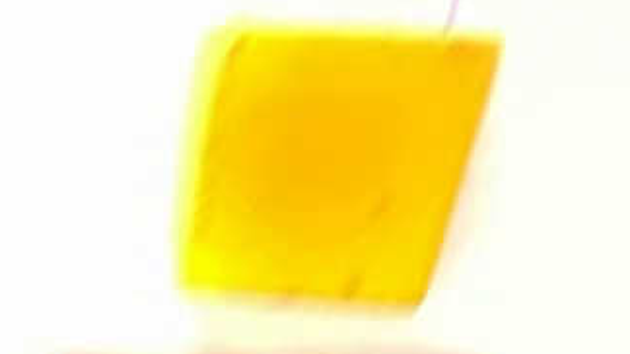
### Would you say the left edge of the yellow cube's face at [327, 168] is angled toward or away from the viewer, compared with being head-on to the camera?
toward

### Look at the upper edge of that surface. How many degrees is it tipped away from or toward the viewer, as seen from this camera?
7 degrees toward

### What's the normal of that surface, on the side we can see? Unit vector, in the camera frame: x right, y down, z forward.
(0.16, 0.13, -0.98)

